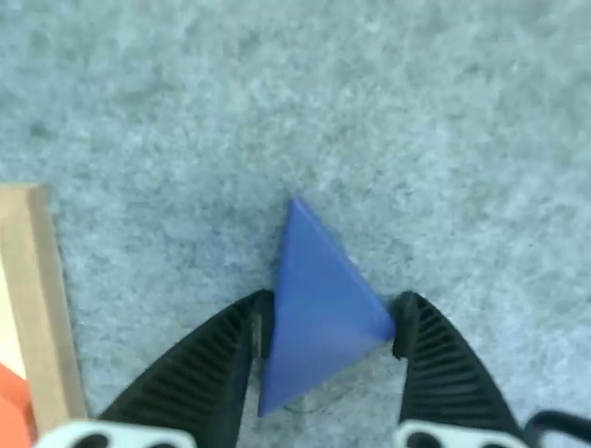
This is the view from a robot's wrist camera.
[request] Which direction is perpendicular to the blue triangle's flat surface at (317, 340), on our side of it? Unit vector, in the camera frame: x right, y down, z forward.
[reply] [-0.02, 0.32, -0.95]
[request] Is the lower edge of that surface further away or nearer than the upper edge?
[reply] Further away.
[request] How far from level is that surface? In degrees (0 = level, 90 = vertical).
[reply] 0°.
